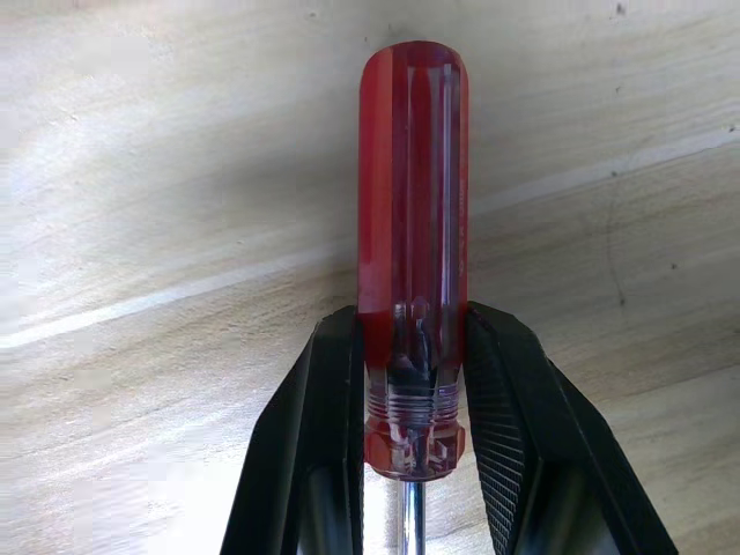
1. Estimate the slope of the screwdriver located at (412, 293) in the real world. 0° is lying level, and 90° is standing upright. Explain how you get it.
Ends: upper (409, 42); lower (412, 553)
Axis, lower to upper (right, down, forward): x=-0.01, y=-1.00, z=-0.05
Up: x=0.08, y=0.03, z=-1.00
Result: 1 degree
